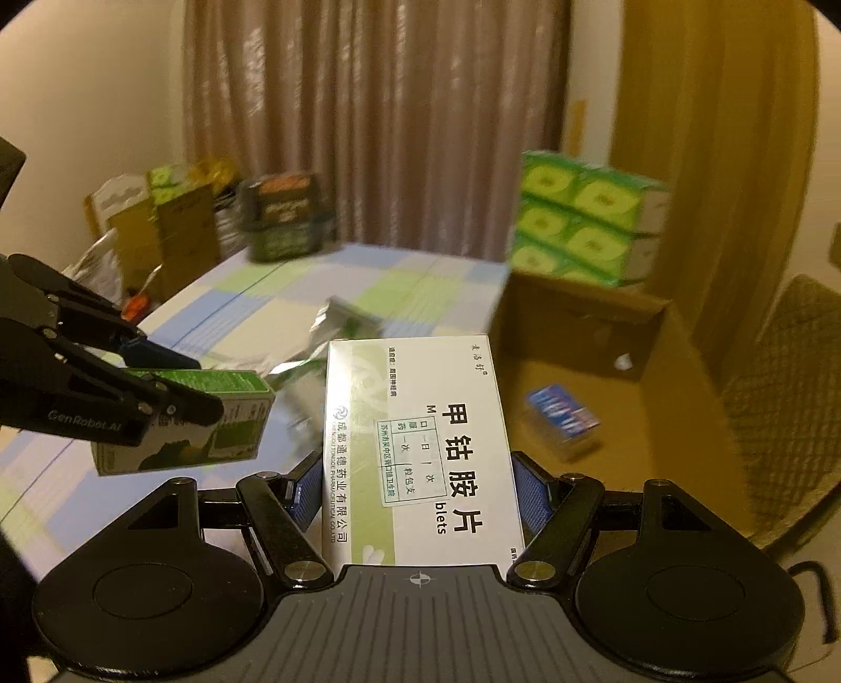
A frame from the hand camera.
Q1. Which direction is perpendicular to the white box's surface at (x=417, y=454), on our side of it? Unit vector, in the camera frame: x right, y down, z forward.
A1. (0.05, -0.60, -0.80)

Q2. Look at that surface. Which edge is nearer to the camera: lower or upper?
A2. lower

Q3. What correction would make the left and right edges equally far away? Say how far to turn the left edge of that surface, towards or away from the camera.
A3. turn it 3° away from the camera

